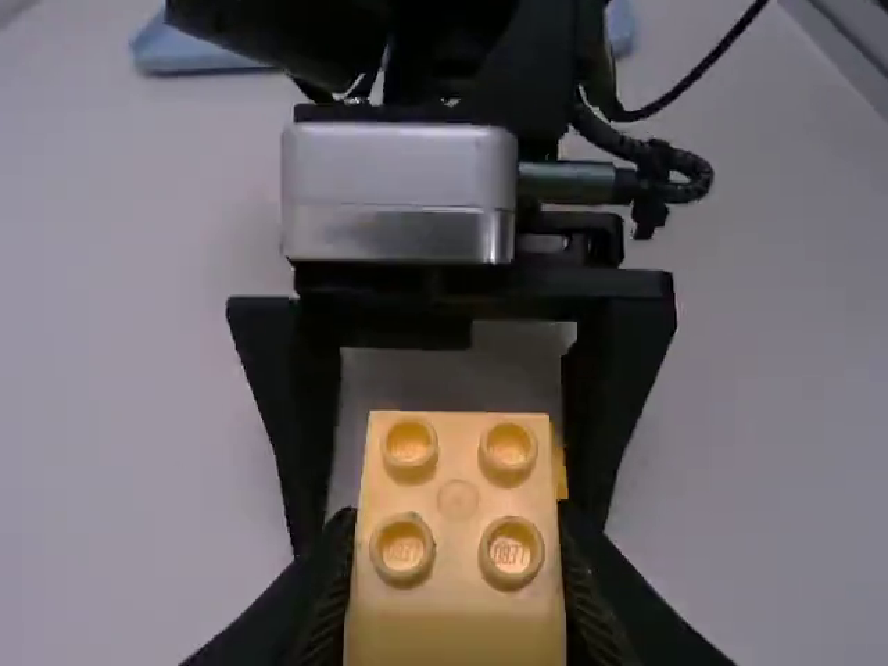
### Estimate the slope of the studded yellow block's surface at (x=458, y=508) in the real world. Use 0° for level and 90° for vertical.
7°

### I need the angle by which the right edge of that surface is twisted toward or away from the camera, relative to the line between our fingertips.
0°

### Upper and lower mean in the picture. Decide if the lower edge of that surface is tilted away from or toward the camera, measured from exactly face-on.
toward

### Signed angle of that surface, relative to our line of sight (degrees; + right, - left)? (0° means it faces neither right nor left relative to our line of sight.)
0

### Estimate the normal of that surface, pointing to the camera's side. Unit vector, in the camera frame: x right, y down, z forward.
[-0.03, -0.53, -0.84]

